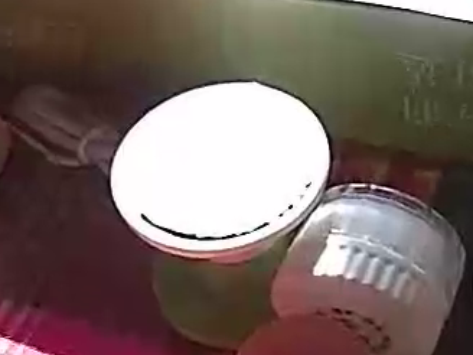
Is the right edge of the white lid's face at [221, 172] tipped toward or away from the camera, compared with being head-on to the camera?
Toward
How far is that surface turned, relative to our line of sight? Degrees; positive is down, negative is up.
-42
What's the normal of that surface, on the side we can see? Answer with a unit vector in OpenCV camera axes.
(-0.17, -0.65, -0.74)
